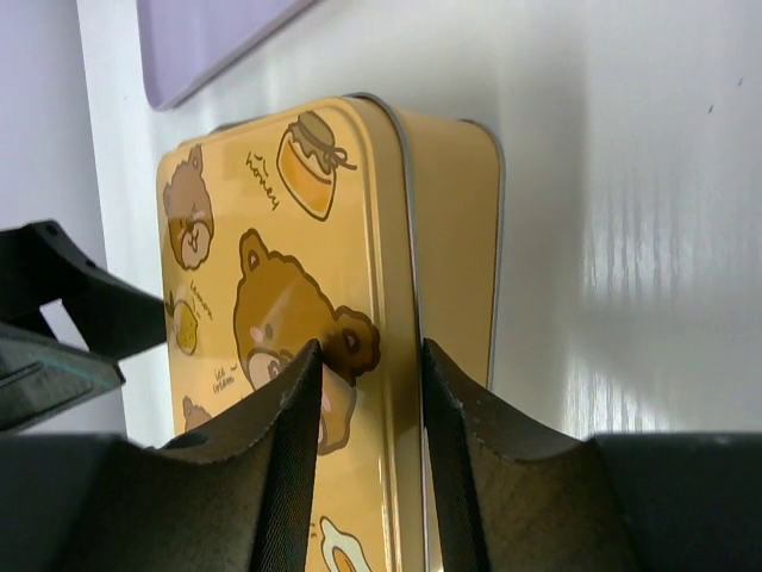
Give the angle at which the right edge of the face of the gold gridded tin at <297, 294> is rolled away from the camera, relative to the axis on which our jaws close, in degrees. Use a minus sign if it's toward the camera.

-46

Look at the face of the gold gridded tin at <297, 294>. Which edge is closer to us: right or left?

Right

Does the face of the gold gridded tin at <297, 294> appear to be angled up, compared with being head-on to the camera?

No

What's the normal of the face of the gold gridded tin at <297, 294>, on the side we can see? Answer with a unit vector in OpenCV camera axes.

x=-0.71, y=0.11, z=-0.69

